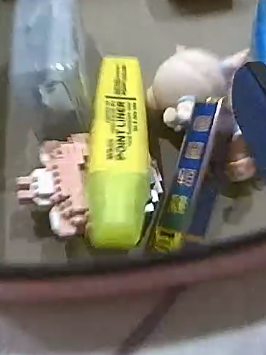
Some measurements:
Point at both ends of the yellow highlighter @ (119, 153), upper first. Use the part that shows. (121, 57) and (115, 248)
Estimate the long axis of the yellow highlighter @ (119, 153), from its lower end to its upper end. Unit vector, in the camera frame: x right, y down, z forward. [0.00, -0.86, 0.52]
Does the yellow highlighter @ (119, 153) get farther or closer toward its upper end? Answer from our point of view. farther
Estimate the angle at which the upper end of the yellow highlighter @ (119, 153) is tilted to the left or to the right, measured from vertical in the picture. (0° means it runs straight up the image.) 2° to the right
